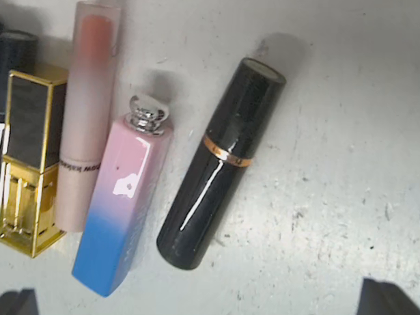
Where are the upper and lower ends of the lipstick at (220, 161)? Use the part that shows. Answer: (267, 65) and (171, 264)
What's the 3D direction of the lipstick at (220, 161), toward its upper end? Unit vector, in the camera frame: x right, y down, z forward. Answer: [0.42, -0.80, -0.43]
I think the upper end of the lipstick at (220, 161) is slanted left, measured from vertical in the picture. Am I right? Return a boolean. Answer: False
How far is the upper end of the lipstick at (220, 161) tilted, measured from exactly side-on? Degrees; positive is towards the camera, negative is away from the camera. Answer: 26
